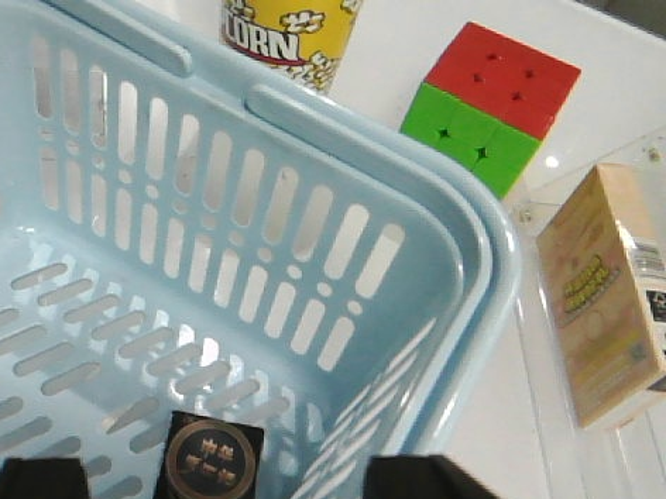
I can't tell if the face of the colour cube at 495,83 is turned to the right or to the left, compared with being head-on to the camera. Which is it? Right.
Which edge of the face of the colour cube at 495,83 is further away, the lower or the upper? Upper.
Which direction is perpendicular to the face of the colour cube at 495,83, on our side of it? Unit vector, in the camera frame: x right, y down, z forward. x=0.23, y=-0.59, z=-0.78
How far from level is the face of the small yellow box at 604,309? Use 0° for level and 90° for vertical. 89°.
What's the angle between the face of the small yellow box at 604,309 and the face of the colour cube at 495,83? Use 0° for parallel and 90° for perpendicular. 90°.
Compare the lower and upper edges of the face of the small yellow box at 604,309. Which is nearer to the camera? Lower.
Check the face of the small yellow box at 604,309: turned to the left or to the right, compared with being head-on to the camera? Left.
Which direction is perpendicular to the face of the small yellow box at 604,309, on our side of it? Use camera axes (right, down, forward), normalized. x=-0.97, y=-0.12, z=-0.21
